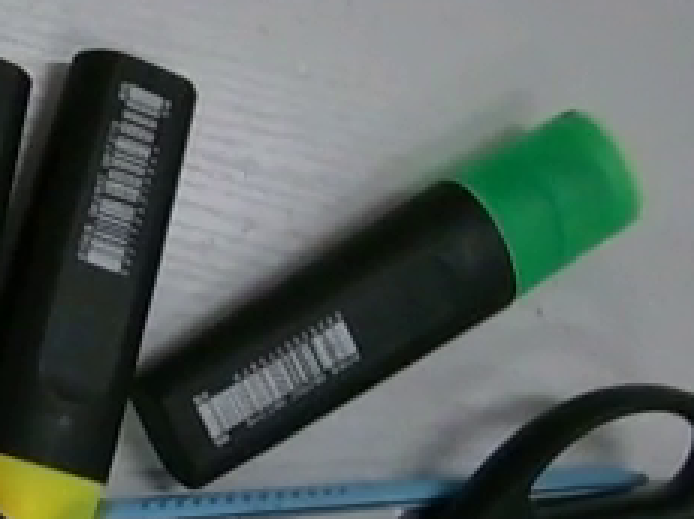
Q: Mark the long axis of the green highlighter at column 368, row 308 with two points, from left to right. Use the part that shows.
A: column 151, row 444 and column 622, row 150
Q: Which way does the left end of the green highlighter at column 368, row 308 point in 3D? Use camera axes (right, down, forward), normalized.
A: x=-0.73, y=0.48, z=-0.50
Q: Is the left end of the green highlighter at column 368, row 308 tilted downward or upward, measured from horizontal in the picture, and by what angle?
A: 32 degrees down
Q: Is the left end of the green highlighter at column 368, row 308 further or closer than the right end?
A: closer
